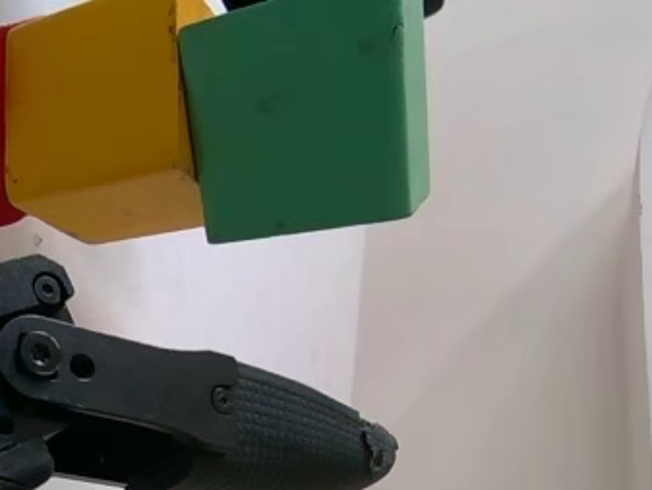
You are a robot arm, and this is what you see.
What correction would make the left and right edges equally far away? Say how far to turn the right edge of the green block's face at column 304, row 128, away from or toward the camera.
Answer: turn it away from the camera by 8°
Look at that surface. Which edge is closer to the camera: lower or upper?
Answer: upper
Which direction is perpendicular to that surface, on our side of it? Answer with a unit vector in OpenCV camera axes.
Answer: x=-0.11, y=0.30, z=-0.95
